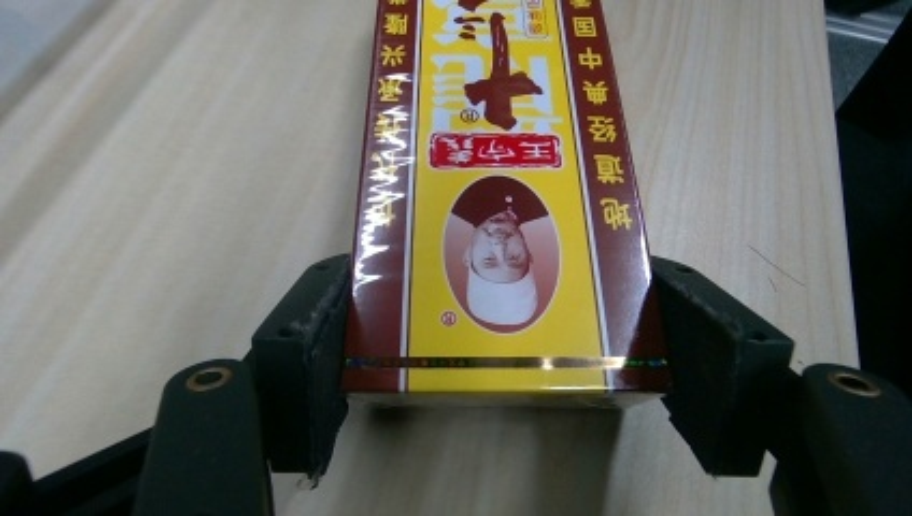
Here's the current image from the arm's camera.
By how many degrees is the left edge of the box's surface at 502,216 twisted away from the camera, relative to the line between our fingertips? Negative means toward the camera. -1
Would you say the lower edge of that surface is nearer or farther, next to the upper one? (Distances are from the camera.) nearer
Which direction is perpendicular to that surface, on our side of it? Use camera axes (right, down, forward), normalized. x=0.03, y=-0.44, z=-0.90
